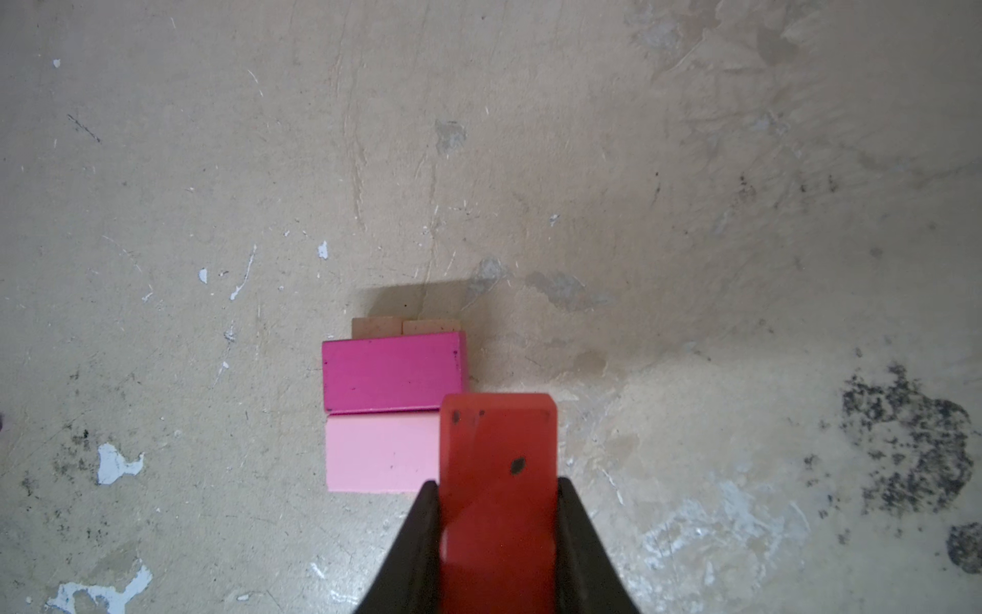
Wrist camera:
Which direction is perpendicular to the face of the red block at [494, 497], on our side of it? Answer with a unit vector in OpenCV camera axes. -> (0.07, -0.17, -0.98)
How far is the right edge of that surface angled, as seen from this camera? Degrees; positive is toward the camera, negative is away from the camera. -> -5
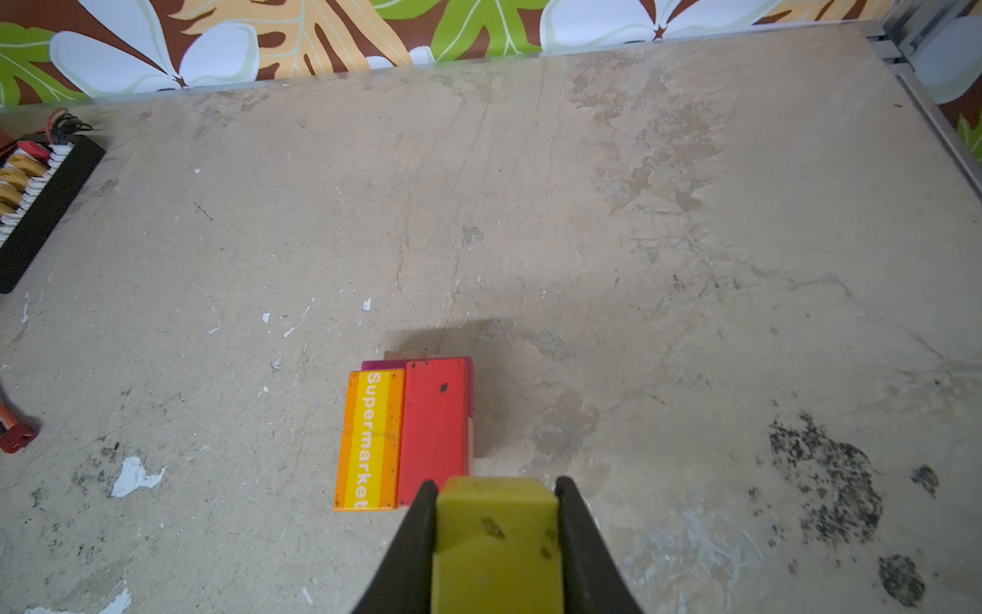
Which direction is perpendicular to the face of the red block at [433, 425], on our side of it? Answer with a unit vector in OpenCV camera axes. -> (-0.08, -0.38, -0.92)
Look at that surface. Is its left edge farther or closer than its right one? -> farther
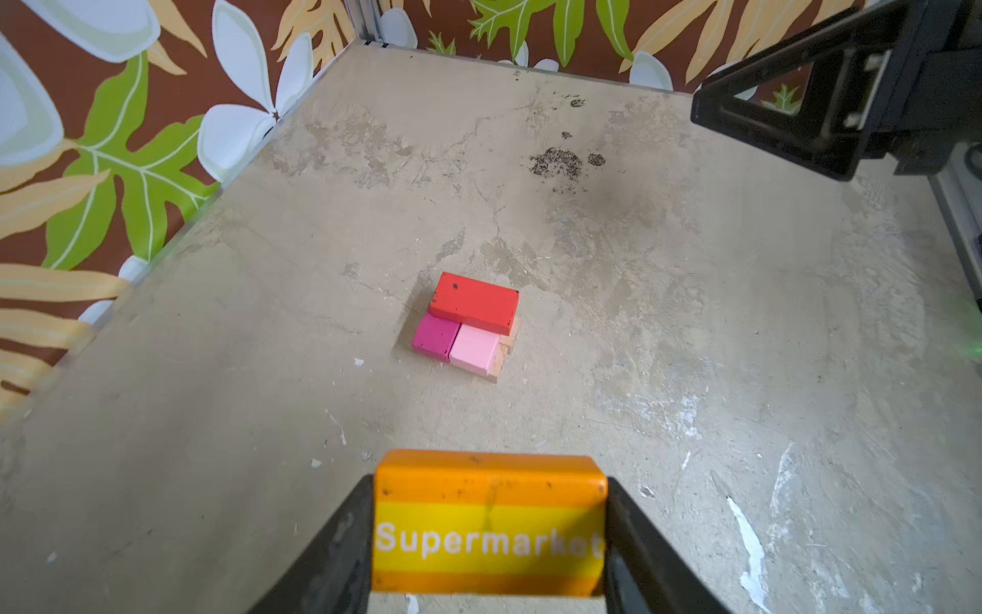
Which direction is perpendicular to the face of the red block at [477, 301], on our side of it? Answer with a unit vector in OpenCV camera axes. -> (-0.02, -0.47, -0.88)
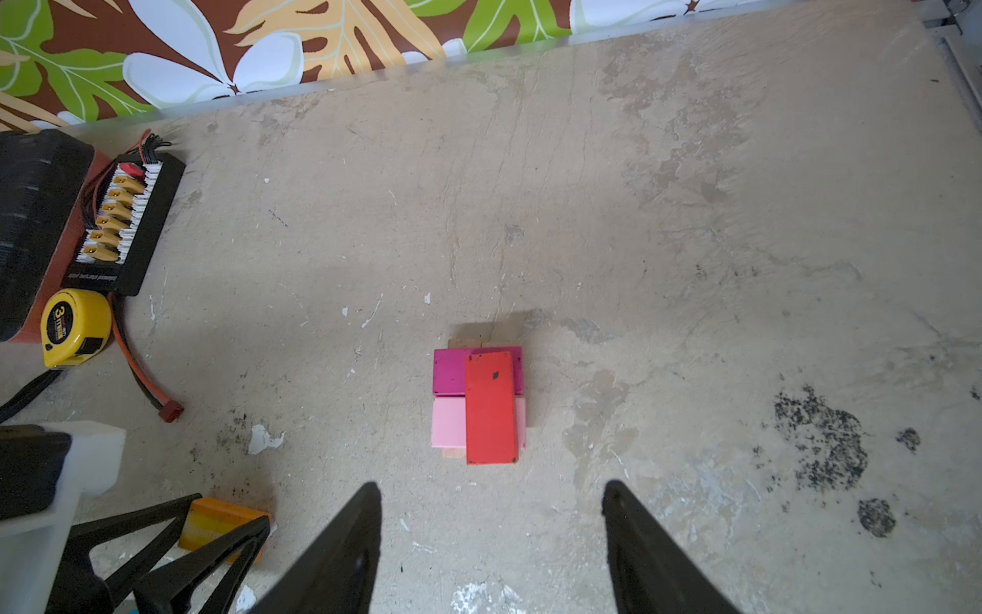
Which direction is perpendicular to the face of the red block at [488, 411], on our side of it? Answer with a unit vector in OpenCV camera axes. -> (-0.18, -0.28, -0.94)
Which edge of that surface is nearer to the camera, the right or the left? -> right
